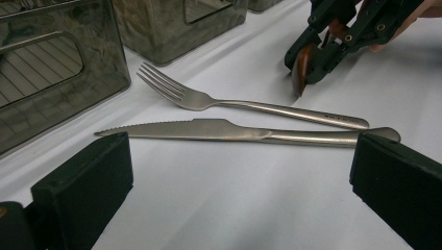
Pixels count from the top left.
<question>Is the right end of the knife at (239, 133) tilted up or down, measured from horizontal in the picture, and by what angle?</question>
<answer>down by 3°</answer>
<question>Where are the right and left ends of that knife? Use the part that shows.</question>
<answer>(399, 140) and (95, 127)</answer>
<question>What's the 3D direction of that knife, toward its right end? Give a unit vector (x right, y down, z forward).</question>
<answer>(1.00, 0.05, 0.03)</answer>
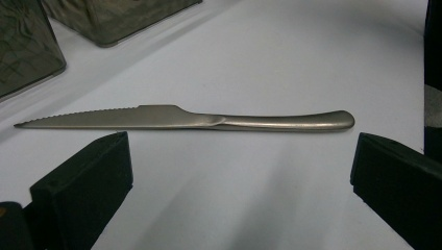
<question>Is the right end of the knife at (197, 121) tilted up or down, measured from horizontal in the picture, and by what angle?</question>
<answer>down by 2°</answer>
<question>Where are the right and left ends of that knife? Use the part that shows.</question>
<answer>(354, 125) and (14, 116)</answer>
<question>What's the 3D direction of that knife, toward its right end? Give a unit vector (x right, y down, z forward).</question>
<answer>(0.99, 0.02, 0.15)</answer>
